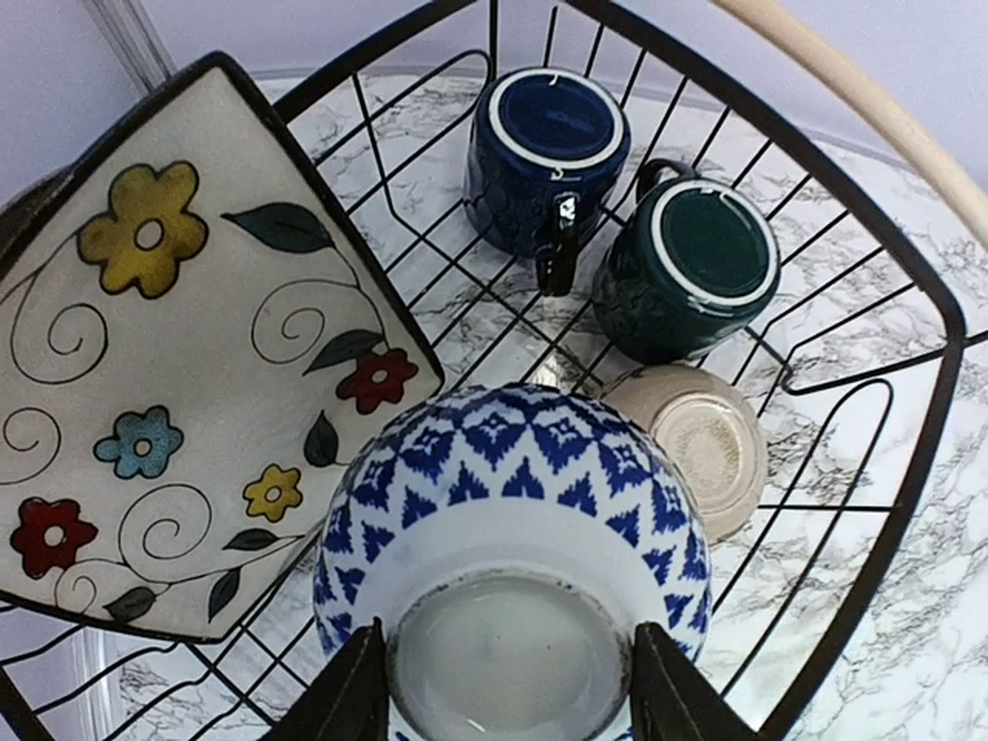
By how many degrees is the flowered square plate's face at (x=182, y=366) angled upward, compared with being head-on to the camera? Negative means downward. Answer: -30
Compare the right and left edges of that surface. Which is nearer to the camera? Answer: Left.
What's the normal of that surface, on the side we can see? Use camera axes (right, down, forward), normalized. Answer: x=0.70, y=0.49, z=-0.52
